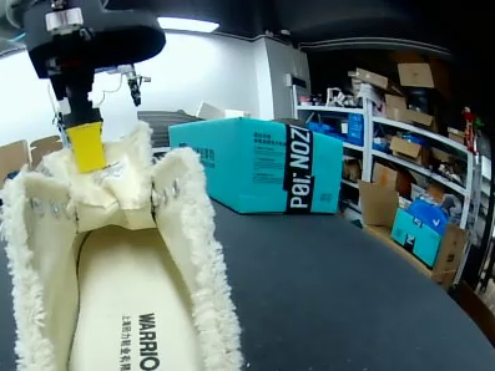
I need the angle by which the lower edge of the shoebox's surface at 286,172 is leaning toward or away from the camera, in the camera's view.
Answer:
12° away
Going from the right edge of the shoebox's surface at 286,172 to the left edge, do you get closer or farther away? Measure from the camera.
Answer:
closer
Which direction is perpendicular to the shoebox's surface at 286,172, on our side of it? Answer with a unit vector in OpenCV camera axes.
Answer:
(0.52, 0.20, -0.83)
